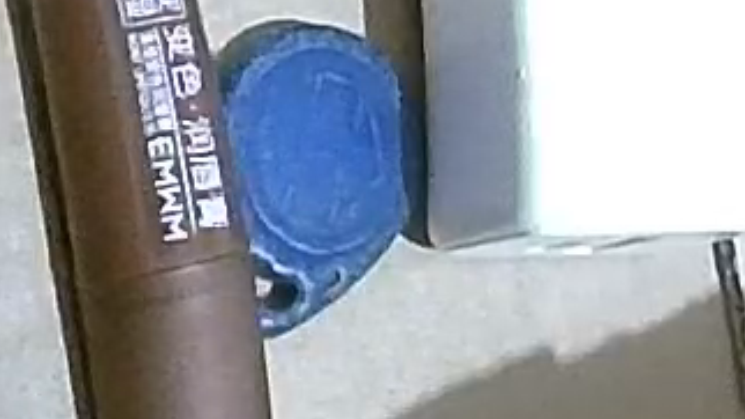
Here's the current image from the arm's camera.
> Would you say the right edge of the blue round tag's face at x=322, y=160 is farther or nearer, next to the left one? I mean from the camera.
Farther.
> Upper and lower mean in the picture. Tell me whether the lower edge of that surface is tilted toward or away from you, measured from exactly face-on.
Toward me.
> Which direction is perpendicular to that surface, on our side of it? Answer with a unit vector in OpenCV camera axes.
[0.52, -0.14, -0.84]
